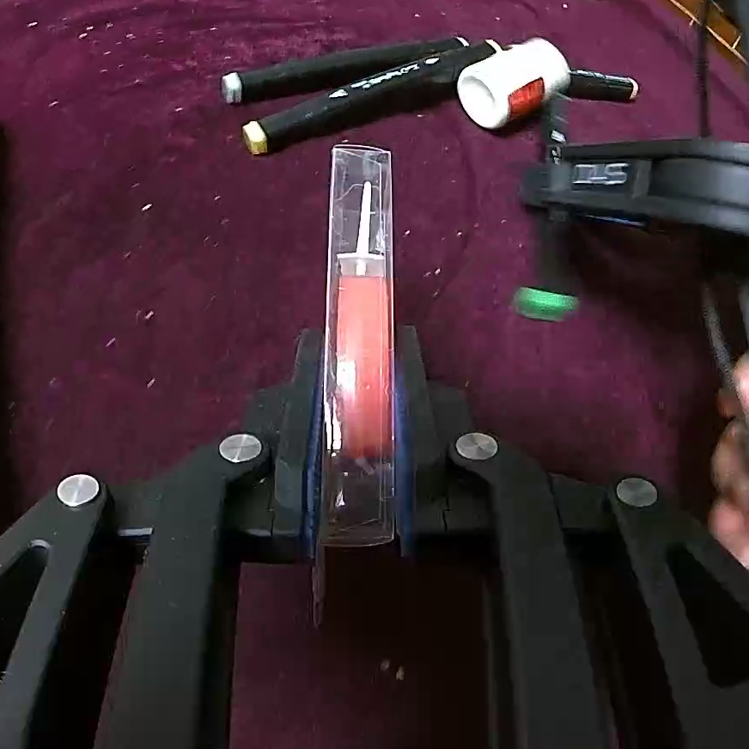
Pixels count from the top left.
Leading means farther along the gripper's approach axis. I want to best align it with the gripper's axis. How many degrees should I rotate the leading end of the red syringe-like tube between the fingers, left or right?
Turn it left by 1°.
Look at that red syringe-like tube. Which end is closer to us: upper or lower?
The lower end.
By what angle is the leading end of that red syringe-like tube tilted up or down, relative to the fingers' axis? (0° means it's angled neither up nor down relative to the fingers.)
Up by 35°.
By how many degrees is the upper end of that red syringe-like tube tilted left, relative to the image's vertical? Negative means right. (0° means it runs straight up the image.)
0
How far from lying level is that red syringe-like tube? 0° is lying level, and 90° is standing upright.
1°.
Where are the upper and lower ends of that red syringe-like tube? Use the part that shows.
(360, 144) and (357, 547)
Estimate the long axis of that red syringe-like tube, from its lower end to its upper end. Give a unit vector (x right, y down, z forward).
[-0.01, -0.93, 0.38]
